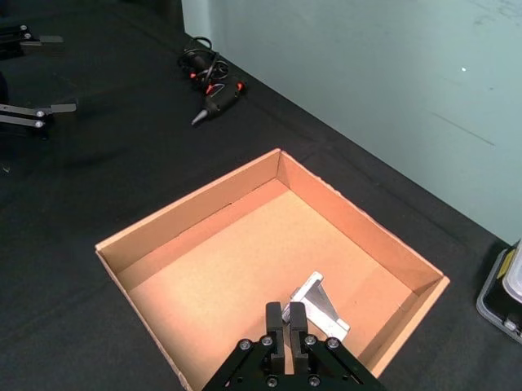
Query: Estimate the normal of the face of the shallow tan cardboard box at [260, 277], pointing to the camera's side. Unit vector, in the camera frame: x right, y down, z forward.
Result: x=0.11, y=-0.66, z=-0.74
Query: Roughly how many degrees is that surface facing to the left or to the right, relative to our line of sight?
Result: to the right by 7°
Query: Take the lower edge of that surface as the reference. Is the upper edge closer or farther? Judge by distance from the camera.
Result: farther
